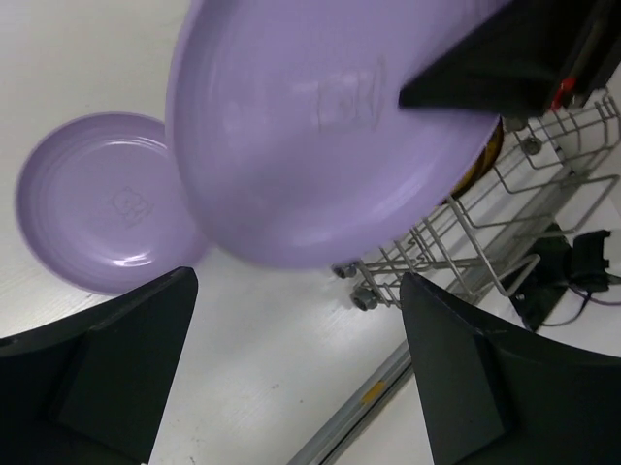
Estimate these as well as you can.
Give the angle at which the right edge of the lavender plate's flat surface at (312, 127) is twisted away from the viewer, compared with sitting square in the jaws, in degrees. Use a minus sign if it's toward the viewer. 30
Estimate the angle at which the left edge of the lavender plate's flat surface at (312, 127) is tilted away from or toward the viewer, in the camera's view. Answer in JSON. {"direction": "toward", "degrees": 32}
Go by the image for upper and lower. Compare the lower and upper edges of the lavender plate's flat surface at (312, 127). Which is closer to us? the upper edge
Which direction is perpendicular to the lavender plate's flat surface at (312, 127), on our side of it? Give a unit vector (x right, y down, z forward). [0.50, 0.53, -0.69]
